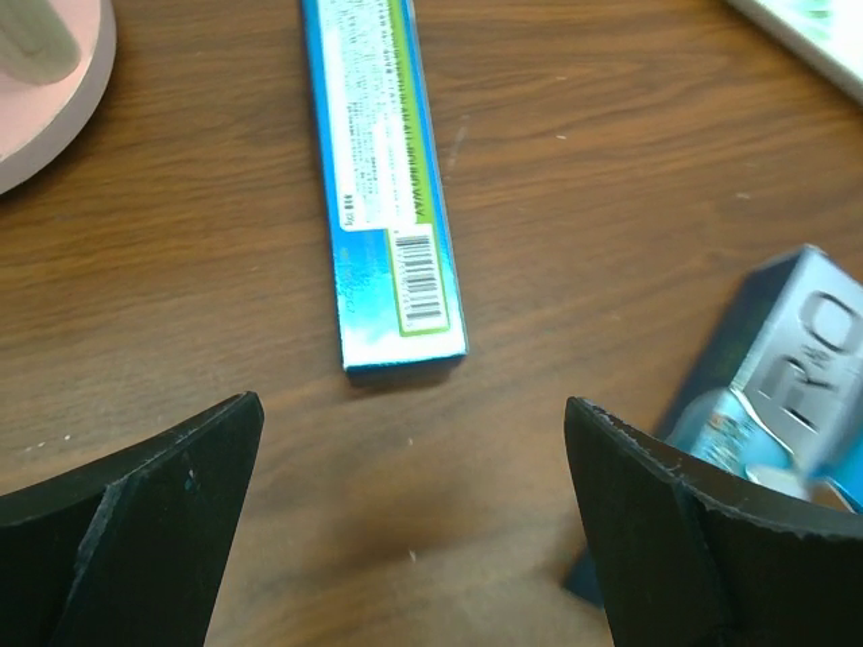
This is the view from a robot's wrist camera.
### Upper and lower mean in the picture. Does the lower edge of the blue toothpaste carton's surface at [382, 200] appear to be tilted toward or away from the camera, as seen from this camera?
toward the camera

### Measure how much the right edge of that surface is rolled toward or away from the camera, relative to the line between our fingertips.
away from the camera by 6°

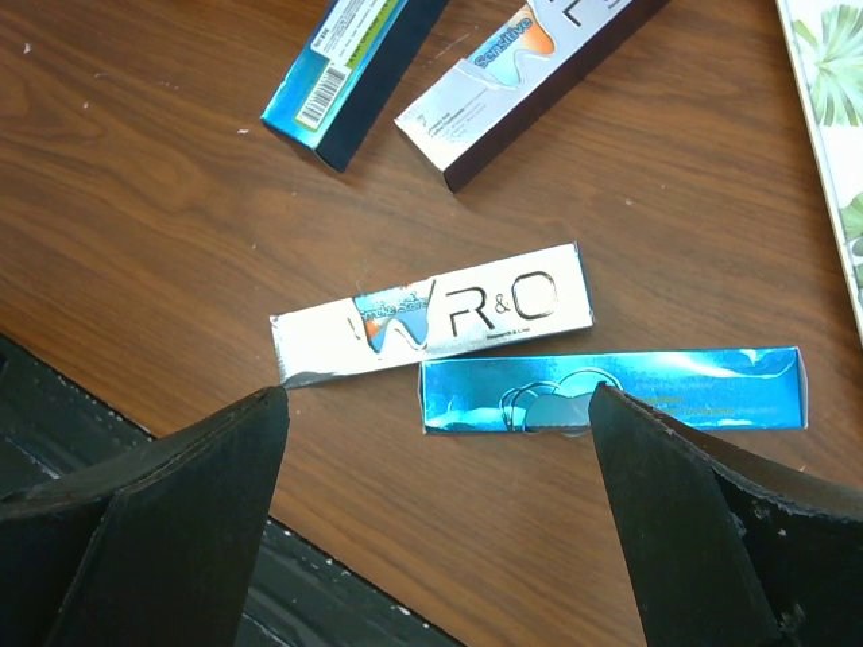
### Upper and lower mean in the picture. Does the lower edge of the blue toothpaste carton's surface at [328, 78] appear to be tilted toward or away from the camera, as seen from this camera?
toward the camera

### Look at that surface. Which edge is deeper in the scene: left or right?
the left edge

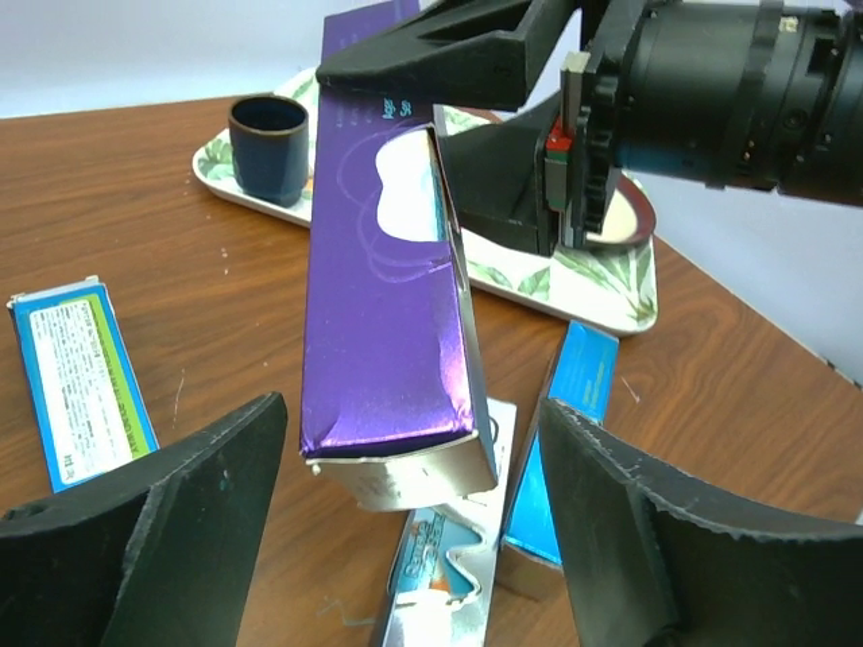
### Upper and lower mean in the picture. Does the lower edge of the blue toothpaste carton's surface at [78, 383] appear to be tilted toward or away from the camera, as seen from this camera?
toward the camera

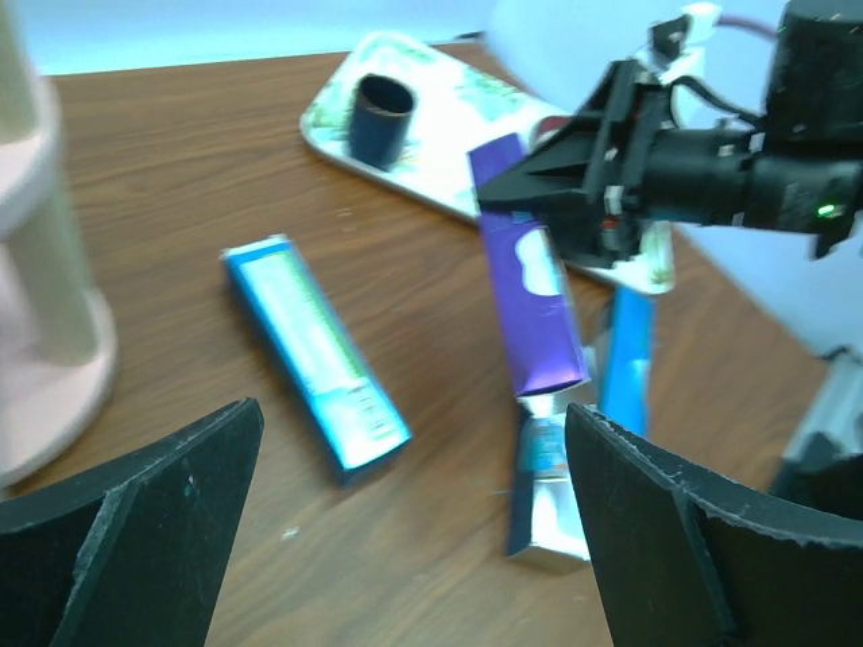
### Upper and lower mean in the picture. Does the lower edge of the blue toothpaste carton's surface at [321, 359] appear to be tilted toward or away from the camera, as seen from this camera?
toward the camera

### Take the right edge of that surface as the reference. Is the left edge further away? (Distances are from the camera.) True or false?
false

